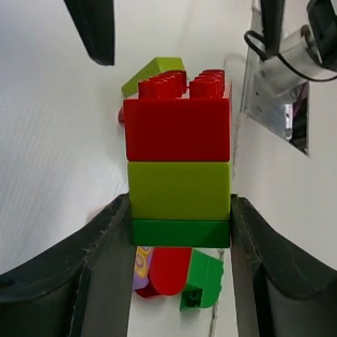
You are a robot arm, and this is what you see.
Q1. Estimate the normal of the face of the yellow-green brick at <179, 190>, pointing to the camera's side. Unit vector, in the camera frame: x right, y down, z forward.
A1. [-0.17, 0.30, -0.94]

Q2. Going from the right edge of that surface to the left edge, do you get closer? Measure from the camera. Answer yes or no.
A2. no

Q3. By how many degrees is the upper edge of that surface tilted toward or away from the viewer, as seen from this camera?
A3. 21 deg toward the viewer

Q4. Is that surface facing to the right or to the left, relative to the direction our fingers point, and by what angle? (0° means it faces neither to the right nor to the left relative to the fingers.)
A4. 7 deg to the left

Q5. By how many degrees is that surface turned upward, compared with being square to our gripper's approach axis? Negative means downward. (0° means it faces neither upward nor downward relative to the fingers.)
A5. 34

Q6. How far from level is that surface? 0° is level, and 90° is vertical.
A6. 58 deg

